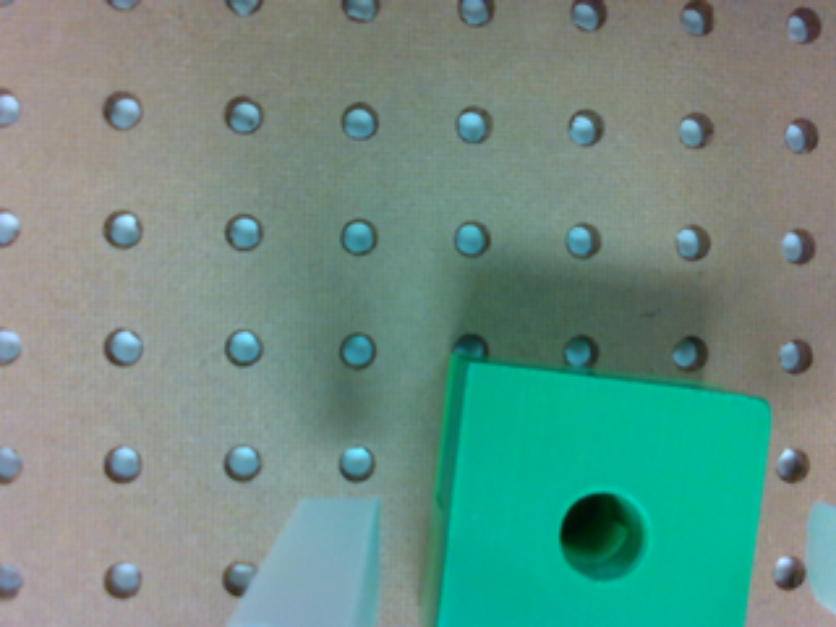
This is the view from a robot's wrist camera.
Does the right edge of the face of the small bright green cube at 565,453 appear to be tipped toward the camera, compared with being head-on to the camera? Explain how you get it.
Normal (right, down, forward): [0.09, 0.03, -1.00]
Result: nope

